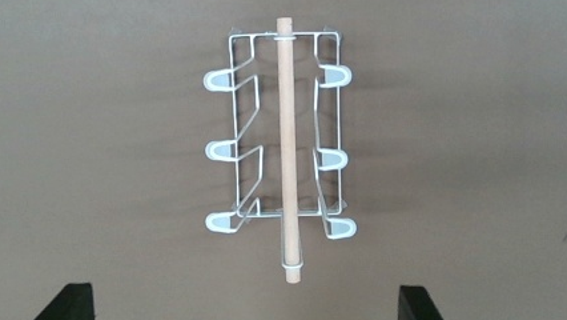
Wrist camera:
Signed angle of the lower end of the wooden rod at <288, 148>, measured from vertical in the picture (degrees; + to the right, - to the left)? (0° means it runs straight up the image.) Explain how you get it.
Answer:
Ends: lower <292, 283>; upper <284, 17>
Result: 2
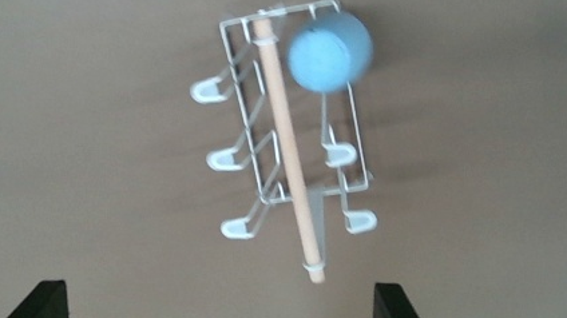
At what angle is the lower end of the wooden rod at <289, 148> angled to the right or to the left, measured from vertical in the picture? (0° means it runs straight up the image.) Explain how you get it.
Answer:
Ends: lower <318, 283>; upper <261, 18>
Result: 12 degrees right
